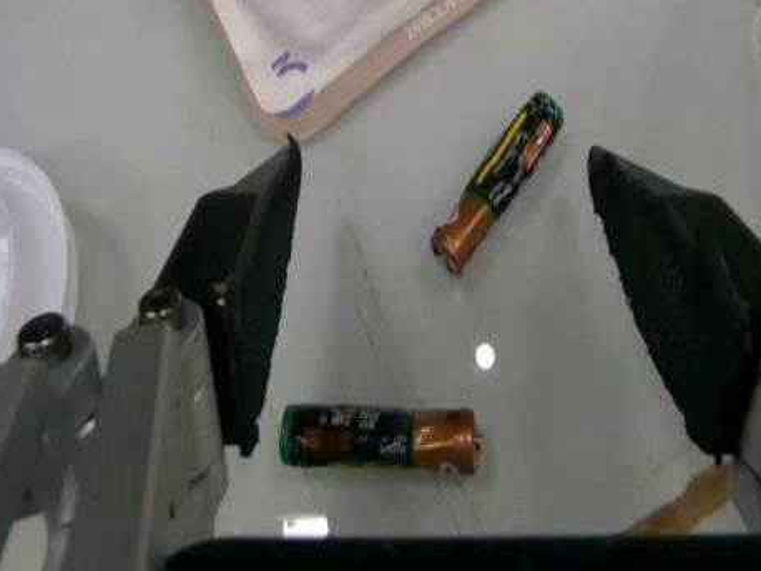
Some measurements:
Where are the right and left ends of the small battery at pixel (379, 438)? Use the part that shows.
(479, 441) and (279, 434)
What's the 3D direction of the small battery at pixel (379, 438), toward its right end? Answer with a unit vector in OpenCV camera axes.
(0.98, -0.01, -0.21)
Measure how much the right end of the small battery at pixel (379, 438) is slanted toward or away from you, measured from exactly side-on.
toward me by 12°
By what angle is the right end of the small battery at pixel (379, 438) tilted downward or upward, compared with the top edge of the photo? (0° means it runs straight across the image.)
downward by 2°
